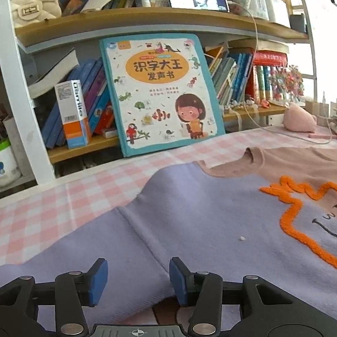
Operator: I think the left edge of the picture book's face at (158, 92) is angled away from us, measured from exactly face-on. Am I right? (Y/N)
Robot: N
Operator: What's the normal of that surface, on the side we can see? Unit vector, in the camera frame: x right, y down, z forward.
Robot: (0.29, -0.01, -0.96)
